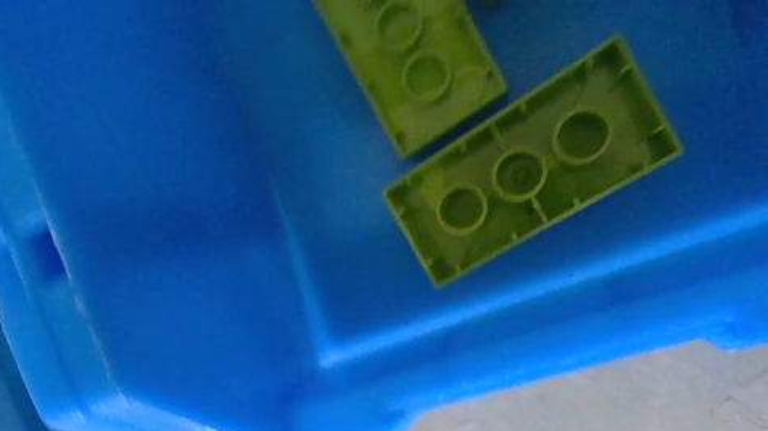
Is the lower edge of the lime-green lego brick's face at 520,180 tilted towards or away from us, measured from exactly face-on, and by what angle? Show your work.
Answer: Normal (right, down, forward): (-0.18, 0.01, -0.98)
Result: 2° towards
